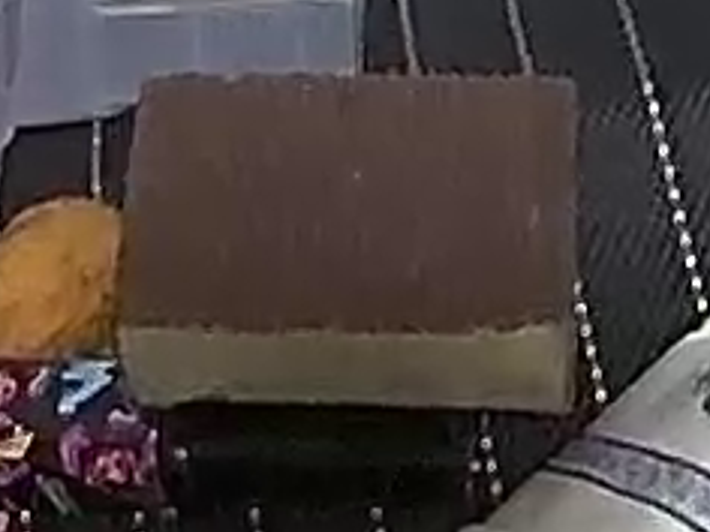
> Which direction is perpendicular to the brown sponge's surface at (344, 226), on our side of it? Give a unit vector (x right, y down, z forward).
[-0.09, -0.50, -0.86]
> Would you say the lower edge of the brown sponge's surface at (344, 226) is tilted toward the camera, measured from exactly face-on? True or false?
True.
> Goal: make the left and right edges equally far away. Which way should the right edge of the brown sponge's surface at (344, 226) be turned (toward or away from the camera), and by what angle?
Turn it away from the camera by 6°.
